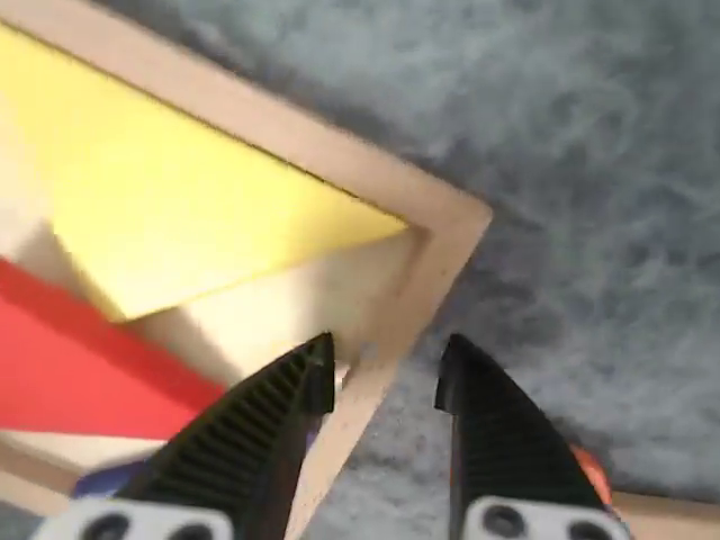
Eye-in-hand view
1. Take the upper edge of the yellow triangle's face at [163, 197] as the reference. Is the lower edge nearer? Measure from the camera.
no
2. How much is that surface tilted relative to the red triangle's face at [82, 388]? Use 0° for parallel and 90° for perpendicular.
2 degrees
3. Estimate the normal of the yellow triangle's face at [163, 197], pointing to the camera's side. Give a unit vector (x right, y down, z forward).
(-0.06, 0.36, -0.93)
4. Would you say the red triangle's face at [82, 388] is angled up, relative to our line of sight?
no
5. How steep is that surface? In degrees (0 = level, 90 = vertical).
4 degrees
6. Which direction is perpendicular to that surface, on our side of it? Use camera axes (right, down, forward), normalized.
(-0.07, 0.40, -0.92)
